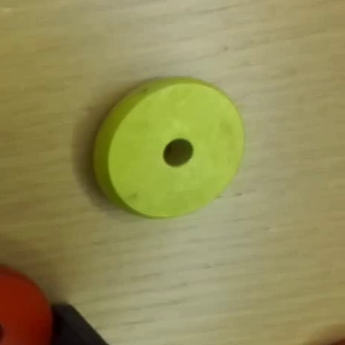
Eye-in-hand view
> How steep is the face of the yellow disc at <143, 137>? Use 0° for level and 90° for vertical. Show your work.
Normal (right, down, forward): x=0.46, y=0.18, z=-0.87
Up: x=0.48, y=0.20, z=-0.86
Result: 1°.
